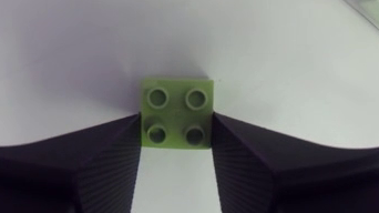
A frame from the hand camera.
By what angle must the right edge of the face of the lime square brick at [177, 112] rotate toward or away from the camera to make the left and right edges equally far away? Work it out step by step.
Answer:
Normal (right, down, forward): [-0.03, 0.18, -0.98]
Result: Turn it 4° away from the camera
